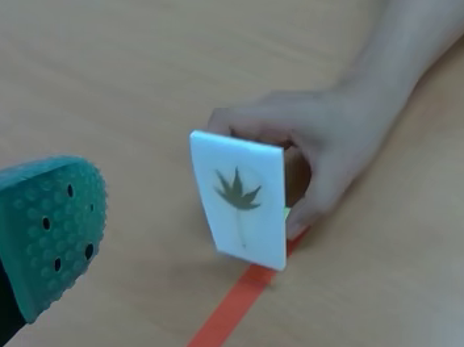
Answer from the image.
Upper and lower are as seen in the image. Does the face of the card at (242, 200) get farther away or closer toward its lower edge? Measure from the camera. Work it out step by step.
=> Normal (right, down, forward): x=-0.49, y=0.51, z=-0.70
Result: Farther away.
